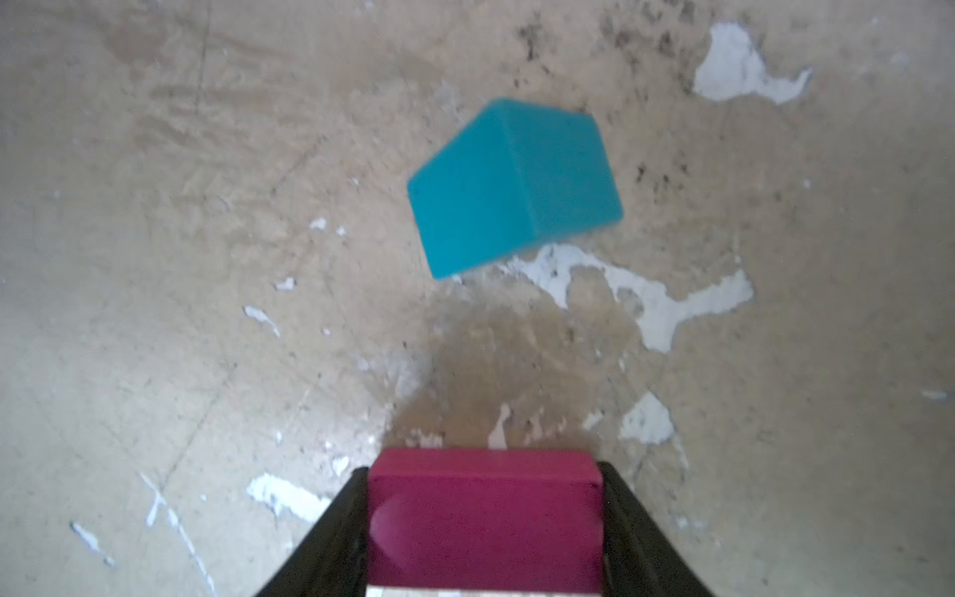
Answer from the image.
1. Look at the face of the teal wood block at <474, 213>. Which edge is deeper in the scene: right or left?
left
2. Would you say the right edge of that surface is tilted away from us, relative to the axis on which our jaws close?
no
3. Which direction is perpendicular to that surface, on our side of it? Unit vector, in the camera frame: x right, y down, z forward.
[-0.71, 0.22, -0.67]
